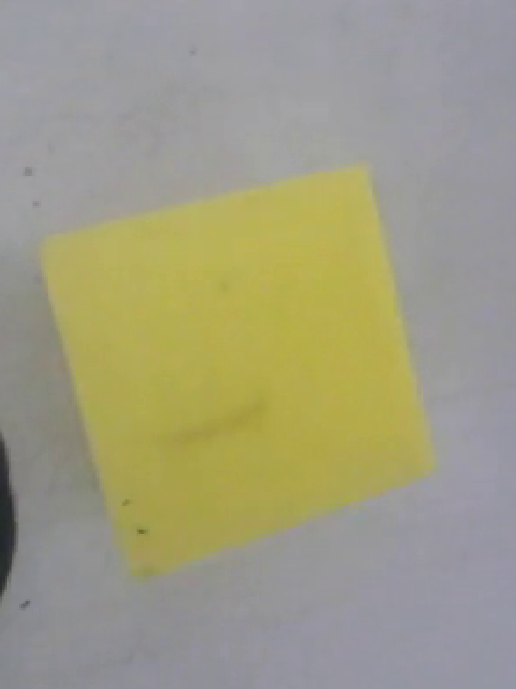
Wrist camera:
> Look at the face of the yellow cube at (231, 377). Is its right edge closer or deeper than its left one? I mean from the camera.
Deeper.
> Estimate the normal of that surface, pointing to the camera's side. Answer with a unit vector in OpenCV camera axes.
(0.21, 0.04, -0.98)
